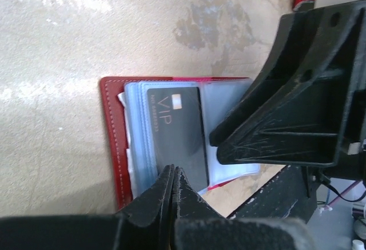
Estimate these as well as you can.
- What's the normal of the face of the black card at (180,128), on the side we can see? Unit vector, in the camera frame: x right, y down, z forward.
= [0.69, 0.03, -0.72]
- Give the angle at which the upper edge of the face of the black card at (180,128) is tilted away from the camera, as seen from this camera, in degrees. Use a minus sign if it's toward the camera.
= -3
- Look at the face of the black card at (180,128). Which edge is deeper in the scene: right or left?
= Right
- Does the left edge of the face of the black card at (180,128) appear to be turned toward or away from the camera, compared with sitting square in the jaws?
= Toward
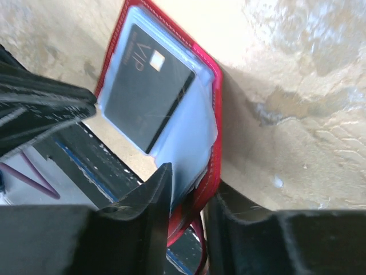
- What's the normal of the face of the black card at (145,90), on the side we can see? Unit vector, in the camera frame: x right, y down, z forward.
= [-0.53, 0.41, -0.74]
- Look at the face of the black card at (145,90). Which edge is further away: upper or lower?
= Lower
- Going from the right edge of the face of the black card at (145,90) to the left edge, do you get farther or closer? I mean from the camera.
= Farther
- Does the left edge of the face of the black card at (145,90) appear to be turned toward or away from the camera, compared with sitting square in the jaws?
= Away
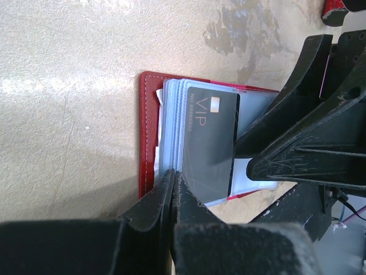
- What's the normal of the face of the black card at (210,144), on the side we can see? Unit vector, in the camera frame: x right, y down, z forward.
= [0.61, 0.15, -0.78]
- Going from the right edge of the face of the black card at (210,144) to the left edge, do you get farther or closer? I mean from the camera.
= Closer
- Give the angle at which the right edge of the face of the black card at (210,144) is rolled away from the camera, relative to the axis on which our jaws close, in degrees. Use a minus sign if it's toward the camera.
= 38
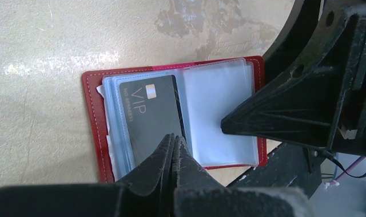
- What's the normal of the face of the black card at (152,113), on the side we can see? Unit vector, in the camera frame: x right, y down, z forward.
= [0.61, 0.02, -0.79]
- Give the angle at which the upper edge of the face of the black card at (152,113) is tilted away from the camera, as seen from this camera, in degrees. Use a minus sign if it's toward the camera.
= -3
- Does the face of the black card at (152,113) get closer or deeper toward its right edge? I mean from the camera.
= Deeper
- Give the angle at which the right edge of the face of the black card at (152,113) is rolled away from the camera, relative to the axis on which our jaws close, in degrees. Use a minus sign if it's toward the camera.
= 38
